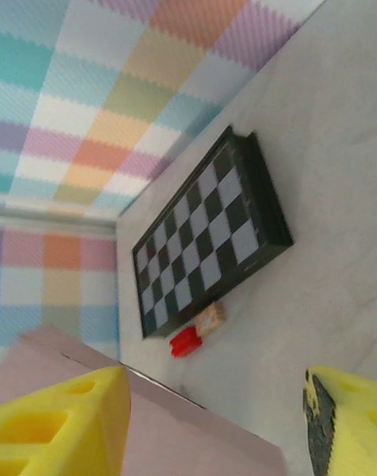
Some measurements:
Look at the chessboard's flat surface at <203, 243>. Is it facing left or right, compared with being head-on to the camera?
left
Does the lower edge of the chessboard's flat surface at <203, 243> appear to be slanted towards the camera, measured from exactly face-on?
yep
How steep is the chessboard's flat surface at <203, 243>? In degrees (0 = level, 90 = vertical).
0°
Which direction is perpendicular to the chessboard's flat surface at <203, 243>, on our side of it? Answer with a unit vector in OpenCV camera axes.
x=-0.86, y=-0.09, z=-0.50
